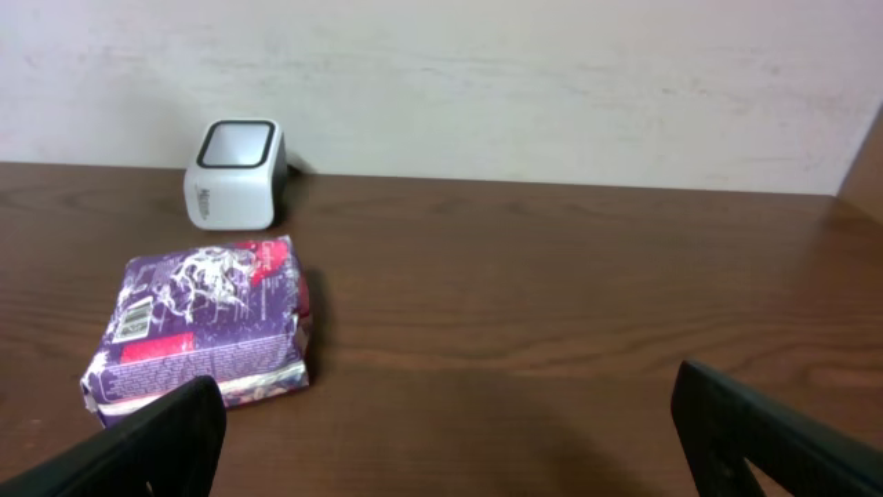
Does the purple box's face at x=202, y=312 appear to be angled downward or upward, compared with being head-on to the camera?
Upward.
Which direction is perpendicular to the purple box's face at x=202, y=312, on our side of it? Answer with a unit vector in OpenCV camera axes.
[0.03, -0.82, -0.57]
